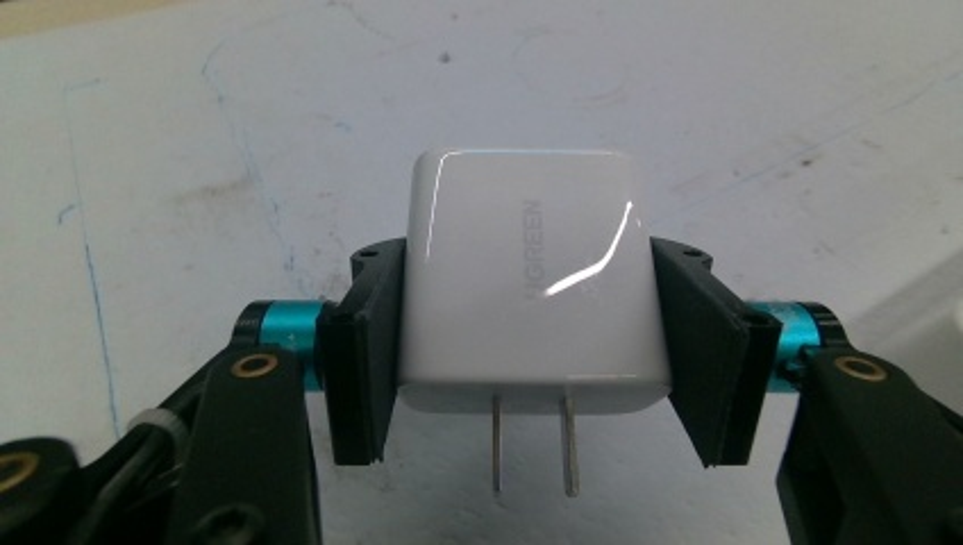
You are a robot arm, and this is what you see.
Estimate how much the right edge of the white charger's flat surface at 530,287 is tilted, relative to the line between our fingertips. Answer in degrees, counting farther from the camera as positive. 0
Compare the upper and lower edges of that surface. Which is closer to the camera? the lower edge
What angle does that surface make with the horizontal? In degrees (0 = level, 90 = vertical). 8 deg
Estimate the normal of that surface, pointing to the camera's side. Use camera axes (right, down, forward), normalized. (0.00, -0.45, -0.90)
